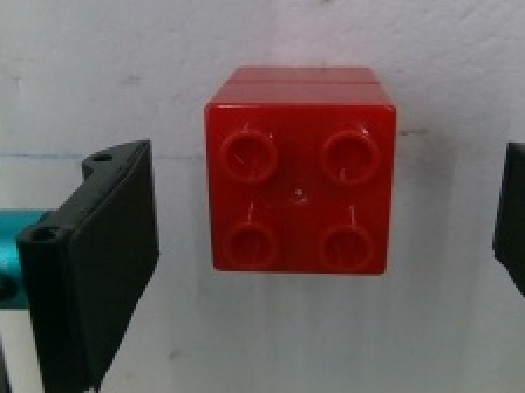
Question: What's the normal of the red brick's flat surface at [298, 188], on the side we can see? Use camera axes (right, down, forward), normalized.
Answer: (-0.09, 0.32, -0.94)

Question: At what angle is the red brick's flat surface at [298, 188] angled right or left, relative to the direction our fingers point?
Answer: 4 deg left

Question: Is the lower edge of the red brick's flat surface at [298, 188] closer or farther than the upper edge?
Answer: farther

